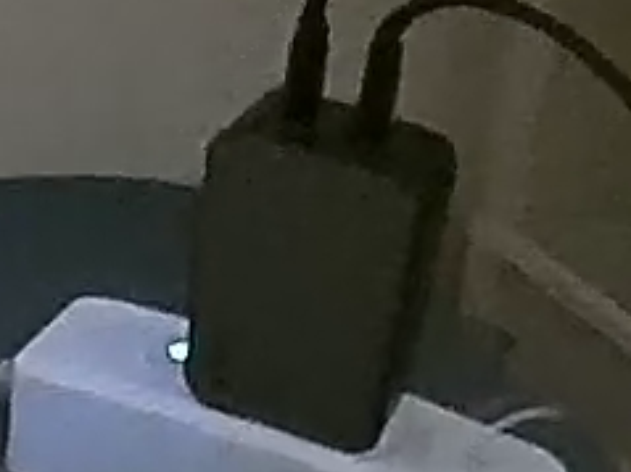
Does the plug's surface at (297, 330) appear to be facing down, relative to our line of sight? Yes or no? Yes.
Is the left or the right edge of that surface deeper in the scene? Left.
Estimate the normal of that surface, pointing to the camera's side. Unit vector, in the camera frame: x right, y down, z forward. x=-0.26, y=0.32, z=-0.91
